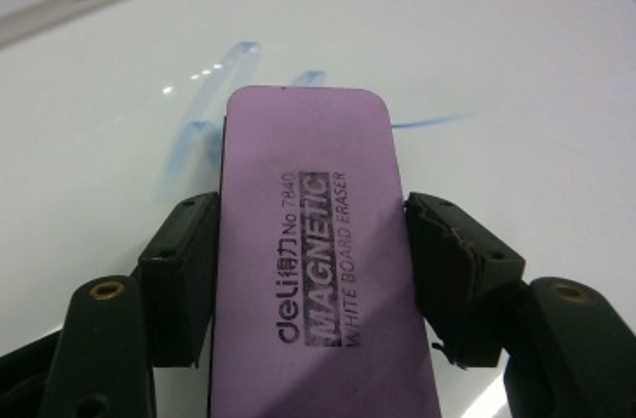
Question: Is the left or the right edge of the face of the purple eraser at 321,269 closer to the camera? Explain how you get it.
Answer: Normal (right, down, forward): (0.14, -0.42, -0.89)
Result: the left edge

